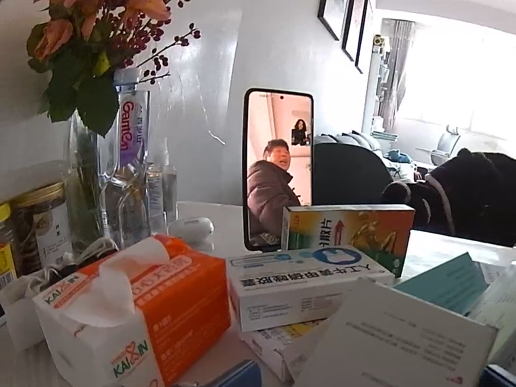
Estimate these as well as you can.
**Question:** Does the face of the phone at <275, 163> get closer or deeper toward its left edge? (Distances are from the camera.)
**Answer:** Closer.

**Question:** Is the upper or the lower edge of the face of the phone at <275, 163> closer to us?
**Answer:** Lower.

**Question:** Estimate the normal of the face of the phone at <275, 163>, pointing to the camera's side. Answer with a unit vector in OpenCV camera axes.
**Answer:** (0.31, -0.08, -0.95)

